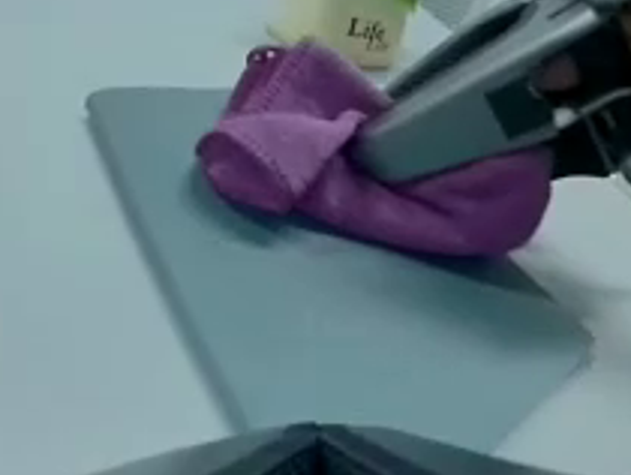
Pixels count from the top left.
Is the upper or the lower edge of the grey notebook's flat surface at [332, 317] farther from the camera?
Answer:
Upper.
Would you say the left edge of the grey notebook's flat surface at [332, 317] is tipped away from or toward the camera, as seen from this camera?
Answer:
Toward.
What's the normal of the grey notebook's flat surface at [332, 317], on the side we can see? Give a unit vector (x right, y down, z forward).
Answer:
x=0.30, y=-0.71, z=-0.64
